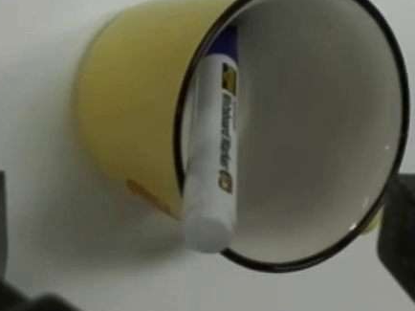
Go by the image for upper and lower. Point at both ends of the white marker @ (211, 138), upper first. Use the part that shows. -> (219, 25) and (204, 252)
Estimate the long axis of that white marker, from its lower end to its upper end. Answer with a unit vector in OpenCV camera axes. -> (0.05, -0.60, 0.80)
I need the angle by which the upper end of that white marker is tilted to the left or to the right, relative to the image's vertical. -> Right by 4 degrees
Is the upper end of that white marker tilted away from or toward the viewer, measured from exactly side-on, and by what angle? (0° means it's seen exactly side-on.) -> Away by 56 degrees
